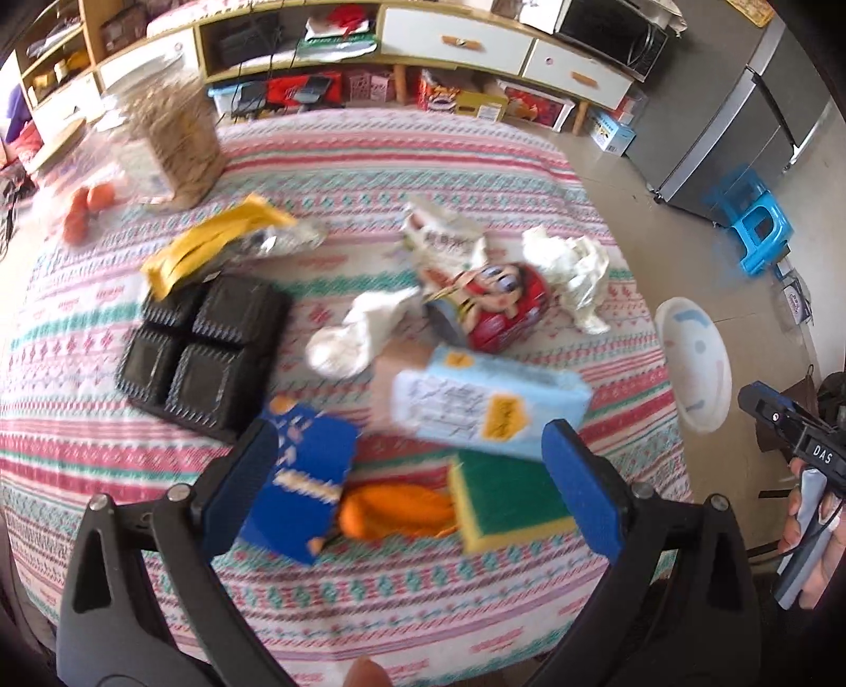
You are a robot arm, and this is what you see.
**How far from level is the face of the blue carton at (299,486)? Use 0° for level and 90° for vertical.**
3°

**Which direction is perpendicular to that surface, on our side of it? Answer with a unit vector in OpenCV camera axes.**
(0.25, -0.35, -0.90)

